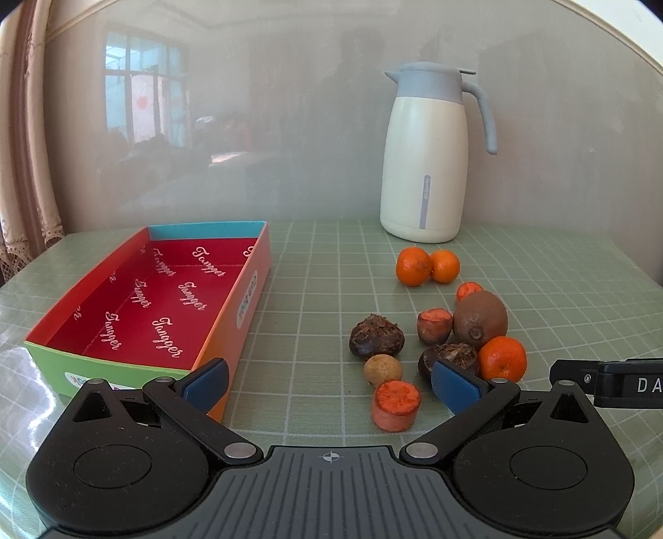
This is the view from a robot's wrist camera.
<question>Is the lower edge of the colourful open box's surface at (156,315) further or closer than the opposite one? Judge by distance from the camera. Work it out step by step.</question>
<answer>Normal (right, down, forward): [0.03, -0.88, -0.47]
Result: closer</answer>
